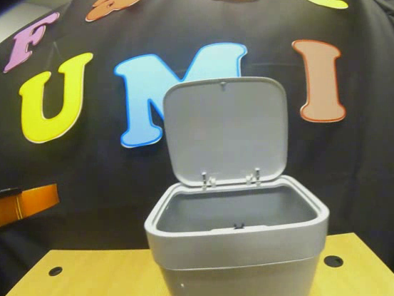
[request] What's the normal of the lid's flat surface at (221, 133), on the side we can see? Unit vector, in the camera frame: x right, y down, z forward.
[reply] [-0.08, 0.20, -0.98]
